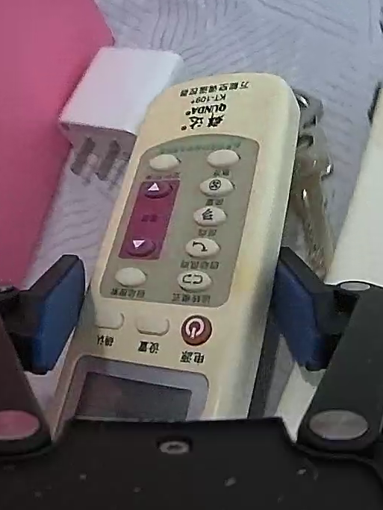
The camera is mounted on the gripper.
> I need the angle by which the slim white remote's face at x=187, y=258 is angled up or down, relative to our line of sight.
Up by 20 degrees.
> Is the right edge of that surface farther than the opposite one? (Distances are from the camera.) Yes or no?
No.
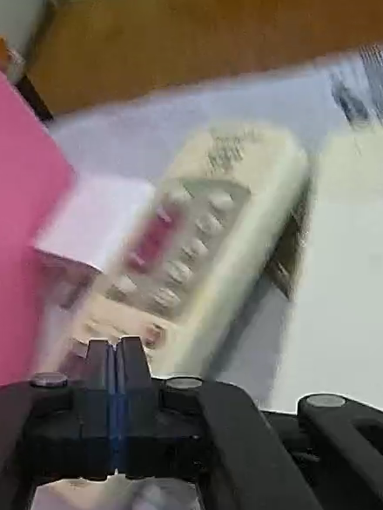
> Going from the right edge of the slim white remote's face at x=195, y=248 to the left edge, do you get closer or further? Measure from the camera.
Further.
